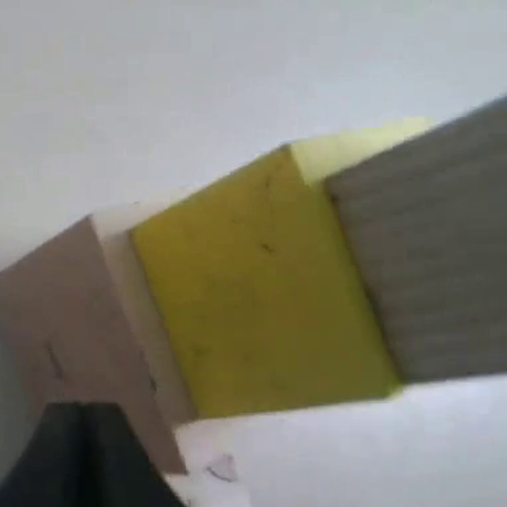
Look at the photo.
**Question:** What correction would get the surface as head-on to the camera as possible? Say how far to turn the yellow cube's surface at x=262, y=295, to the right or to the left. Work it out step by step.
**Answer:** Normal (right, down, forward): x=-0.60, y=0.20, z=-0.77
Result: turn it 38 deg right

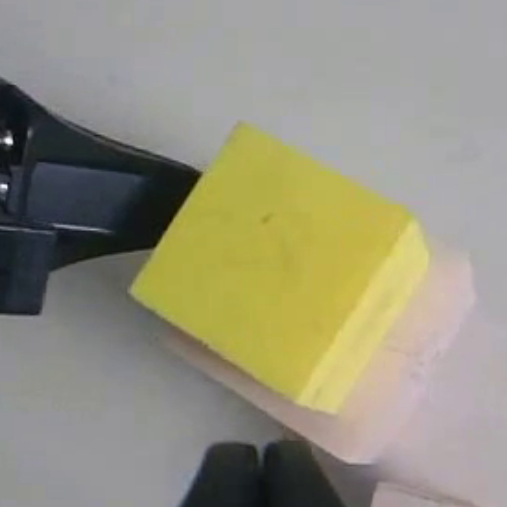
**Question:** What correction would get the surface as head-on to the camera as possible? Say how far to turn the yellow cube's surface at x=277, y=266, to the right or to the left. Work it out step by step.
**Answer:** Normal (right, down, forward): x=-0.29, y=-0.25, z=-0.93
Result: turn it 16 deg right

